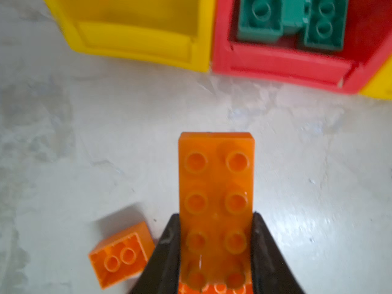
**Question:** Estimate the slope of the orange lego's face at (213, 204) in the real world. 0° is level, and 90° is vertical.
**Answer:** 1°

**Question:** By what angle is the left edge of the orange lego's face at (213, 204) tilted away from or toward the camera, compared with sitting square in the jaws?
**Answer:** away from the camera by 3°

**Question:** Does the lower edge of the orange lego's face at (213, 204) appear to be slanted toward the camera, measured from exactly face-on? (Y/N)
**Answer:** N

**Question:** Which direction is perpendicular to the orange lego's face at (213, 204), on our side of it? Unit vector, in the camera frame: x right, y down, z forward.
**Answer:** (-0.13, 0.16, -0.98)

